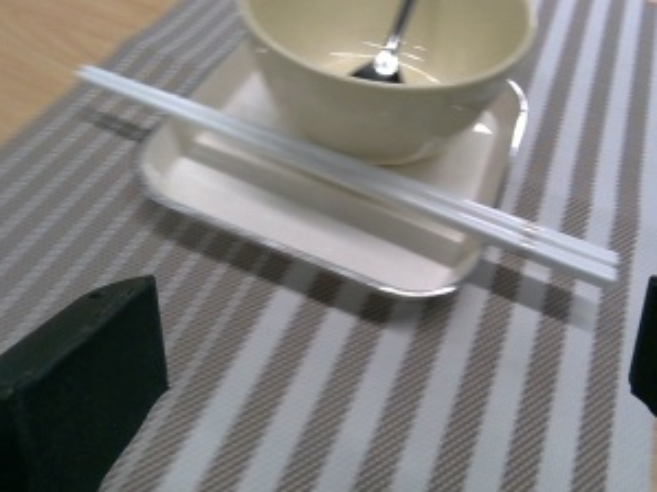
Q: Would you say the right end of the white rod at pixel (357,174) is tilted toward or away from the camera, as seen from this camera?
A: toward the camera
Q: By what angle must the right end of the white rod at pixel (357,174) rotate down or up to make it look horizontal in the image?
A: turn it up by 21 degrees
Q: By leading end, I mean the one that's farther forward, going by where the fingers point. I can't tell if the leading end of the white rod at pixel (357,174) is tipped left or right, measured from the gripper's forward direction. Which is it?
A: left
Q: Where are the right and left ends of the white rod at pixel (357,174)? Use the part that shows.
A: (617,273) and (80,70)
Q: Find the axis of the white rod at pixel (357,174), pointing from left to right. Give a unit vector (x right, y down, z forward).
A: [0.90, 0.37, -0.22]
